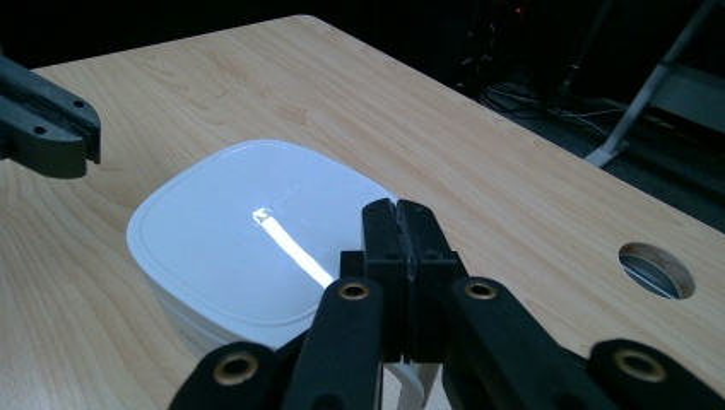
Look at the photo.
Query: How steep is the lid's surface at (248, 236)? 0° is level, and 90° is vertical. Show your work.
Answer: Normal (right, down, forward): (0.13, -0.67, -0.73)
Up: (0.07, -0.70, -0.71)
Result: 4 deg
